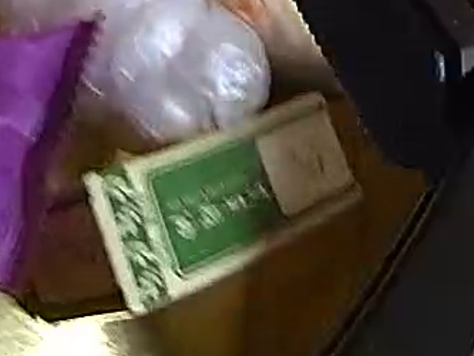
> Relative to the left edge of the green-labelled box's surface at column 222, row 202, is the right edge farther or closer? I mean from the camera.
farther
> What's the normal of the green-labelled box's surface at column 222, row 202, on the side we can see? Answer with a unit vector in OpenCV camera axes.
x=0.64, y=-0.21, z=-0.73
